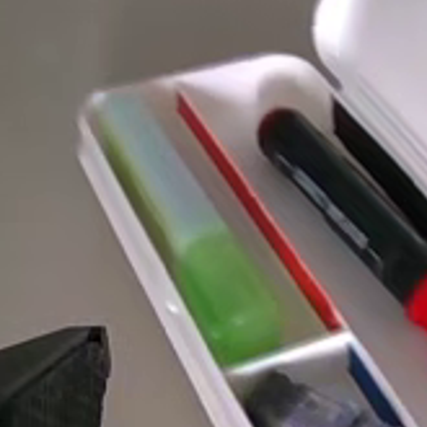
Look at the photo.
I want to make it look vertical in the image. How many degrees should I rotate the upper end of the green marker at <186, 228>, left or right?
Turn it 31° right.
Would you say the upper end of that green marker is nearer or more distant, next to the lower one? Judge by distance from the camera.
More distant.
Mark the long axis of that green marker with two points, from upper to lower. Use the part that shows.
<108, 97> and <262, 355>
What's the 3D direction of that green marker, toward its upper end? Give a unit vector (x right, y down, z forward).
x=-0.37, y=-0.59, z=0.72
